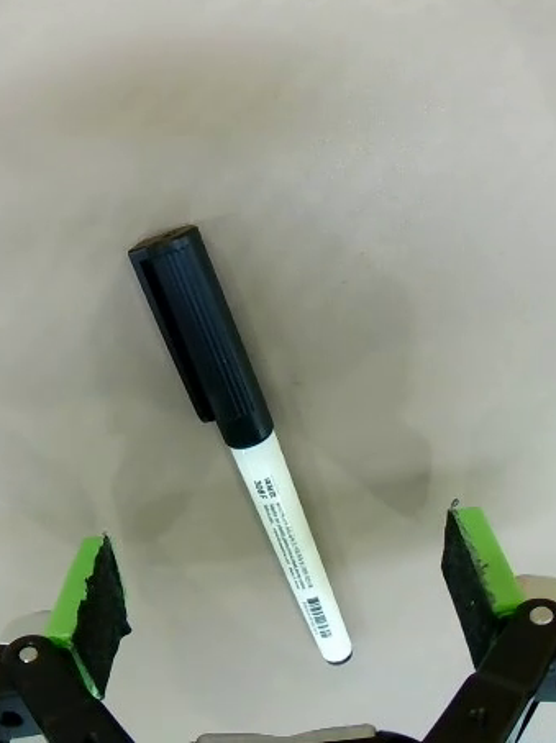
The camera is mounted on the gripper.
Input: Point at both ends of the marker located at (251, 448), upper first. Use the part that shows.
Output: (161, 233) and (343, 661)
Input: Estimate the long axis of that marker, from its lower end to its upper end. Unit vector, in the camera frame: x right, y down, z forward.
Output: [-0.32, -0.84, -0.43]
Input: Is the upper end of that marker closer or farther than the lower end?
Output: Closer.
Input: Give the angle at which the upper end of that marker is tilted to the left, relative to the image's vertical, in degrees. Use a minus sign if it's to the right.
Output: 23
